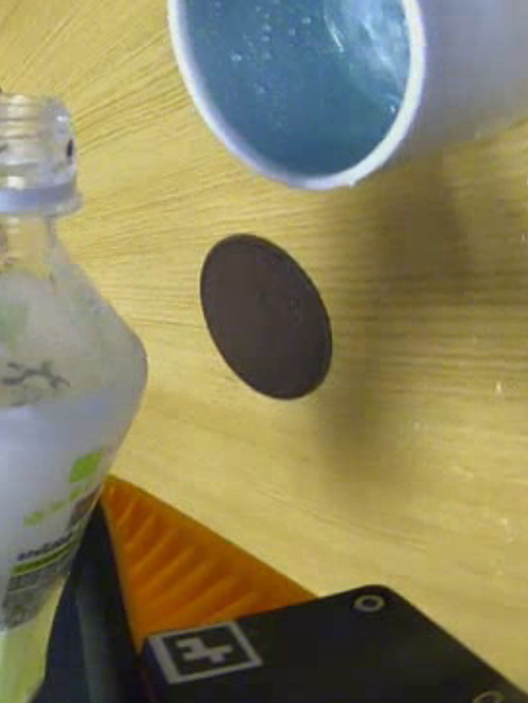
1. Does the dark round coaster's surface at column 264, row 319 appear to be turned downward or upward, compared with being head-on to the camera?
Down.
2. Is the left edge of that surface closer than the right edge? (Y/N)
N
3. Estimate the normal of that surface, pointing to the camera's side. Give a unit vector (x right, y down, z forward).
[-0.66, 0.39, -0.64]
